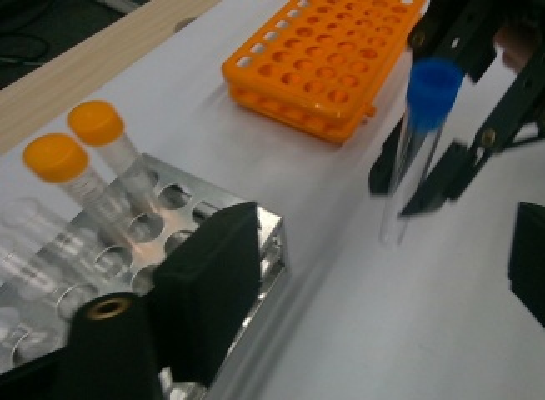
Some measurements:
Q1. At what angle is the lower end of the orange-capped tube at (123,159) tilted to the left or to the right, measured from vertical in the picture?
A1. 36° right.

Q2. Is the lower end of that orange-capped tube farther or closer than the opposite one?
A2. Farther.

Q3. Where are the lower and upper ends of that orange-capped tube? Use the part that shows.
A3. (158,209) and (82,104)

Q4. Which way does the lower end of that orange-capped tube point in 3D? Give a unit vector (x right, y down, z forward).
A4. (0.14, 0.57, 0.81)

